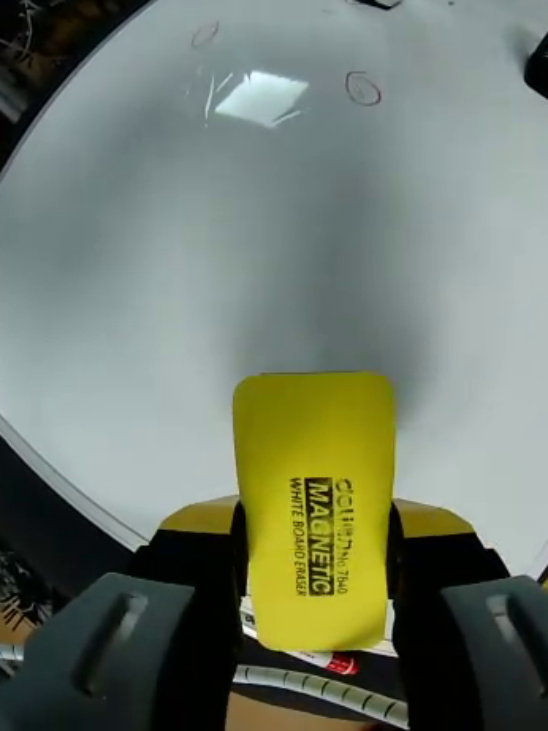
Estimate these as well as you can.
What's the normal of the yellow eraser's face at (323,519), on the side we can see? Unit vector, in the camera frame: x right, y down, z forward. x=-0.14, y=-0.06, z=-0.99
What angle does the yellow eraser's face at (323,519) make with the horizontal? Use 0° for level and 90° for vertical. 4°
